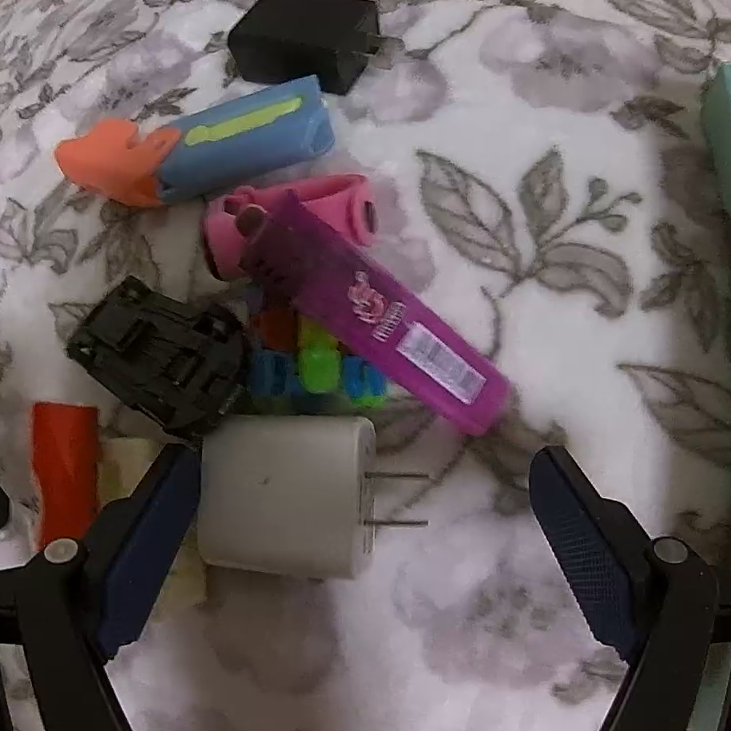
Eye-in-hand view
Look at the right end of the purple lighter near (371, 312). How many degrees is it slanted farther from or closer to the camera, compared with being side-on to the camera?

25 degrees farther from the camera.

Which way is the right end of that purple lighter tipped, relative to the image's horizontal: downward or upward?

Downward.

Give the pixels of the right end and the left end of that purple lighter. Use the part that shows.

(498, 416) and (243, 209)

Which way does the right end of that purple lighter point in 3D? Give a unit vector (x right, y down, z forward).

(0.72, 0.54, 0.43)

